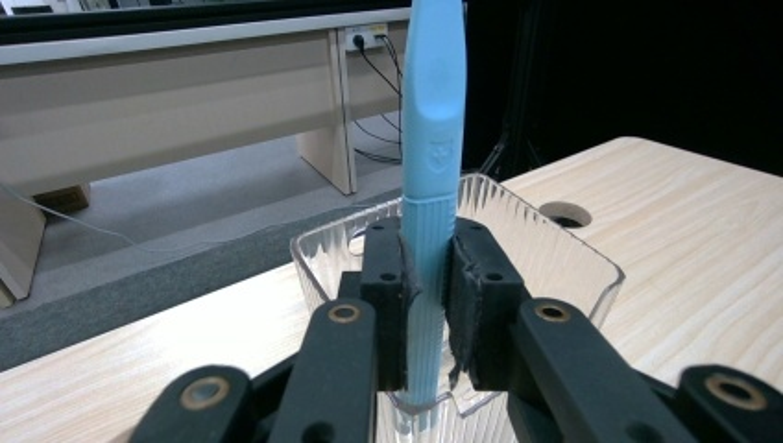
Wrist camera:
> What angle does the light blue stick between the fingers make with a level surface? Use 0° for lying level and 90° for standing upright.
80°
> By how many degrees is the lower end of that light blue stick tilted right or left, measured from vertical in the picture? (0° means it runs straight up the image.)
2° left
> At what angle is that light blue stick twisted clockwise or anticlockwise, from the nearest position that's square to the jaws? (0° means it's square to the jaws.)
0°
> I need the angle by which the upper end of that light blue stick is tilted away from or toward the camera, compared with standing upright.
10° away
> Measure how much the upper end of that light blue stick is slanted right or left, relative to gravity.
0°
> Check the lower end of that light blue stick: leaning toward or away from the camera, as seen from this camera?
away
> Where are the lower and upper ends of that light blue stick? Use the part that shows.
(423, 404) and (440, 0)
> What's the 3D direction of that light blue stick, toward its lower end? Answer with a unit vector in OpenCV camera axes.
x=0.00, y=0.92, z=0.38
